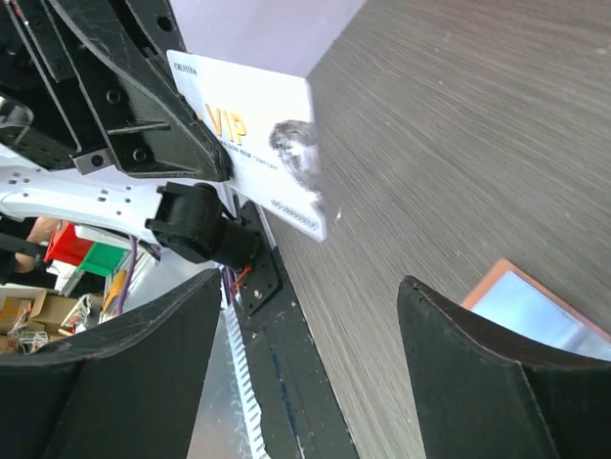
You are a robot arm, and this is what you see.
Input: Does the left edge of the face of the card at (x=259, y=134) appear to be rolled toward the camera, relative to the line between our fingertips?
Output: No.
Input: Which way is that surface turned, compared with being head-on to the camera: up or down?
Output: Down.
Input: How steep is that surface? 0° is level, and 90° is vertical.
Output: 51 deg.
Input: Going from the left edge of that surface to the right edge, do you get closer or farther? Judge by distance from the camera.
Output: Closer.
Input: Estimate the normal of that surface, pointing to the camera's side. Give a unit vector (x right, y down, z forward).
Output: [-0.74, 0.46, -0.49]
